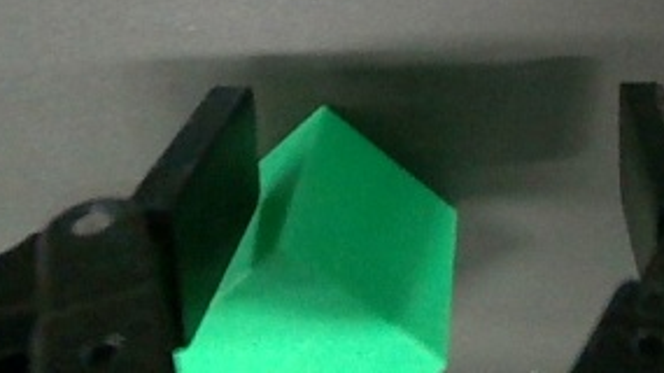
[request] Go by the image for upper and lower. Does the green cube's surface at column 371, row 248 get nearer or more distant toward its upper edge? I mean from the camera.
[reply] more distant
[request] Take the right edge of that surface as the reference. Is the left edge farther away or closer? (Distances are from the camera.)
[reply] closer
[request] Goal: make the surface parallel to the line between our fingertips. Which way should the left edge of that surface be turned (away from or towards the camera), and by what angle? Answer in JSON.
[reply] {"turn": "away", "degrees": 44}
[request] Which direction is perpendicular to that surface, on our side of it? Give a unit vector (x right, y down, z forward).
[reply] x=0.62, y=-0.56, z=-0.55
